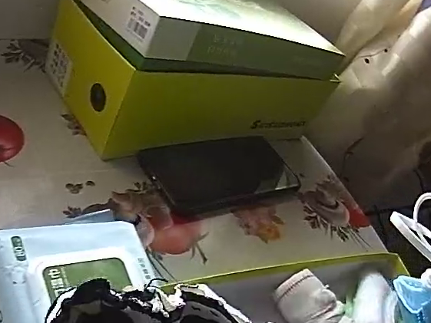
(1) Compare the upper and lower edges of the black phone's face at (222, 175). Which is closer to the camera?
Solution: The lower edge.
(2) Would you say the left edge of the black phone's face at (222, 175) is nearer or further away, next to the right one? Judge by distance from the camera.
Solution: Nearer.
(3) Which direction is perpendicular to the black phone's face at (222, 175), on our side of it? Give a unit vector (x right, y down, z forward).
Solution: [0.42, -0.68, -0.60]
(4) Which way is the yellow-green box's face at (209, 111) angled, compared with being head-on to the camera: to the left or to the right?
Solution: To the right.
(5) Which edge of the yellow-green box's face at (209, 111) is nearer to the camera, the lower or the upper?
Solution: The upper edge.
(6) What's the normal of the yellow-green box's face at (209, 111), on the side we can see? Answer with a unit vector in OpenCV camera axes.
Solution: [0.51, 0.72, -0.47]
